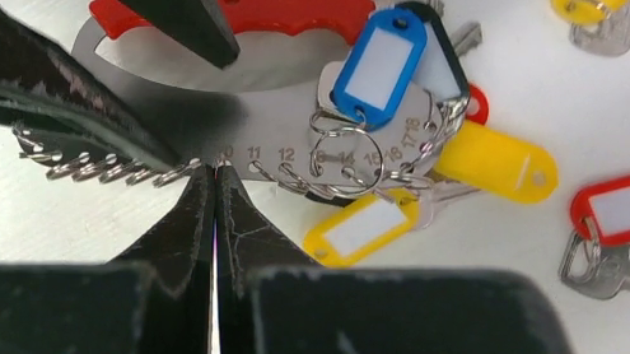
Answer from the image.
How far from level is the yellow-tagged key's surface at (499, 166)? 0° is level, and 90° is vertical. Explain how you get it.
Normal (right, down, forward): (0.09, 0.09, -0.99)
Up: (-0.02, 0.12, -0.99)
Result: 7 degrees.
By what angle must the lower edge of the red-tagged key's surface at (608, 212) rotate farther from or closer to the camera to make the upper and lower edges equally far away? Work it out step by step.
Normal (right, down, forward): (0.03, 0.04, -1.00)
Result: Turn it 5 degrees closer to the camera.
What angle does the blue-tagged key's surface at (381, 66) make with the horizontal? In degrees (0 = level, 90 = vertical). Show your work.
Normal (right, down, forward): (0.09, -0.24, -0.97)
Up: (-0.02, 0.12, -0.99)
Result: 21 degrees.
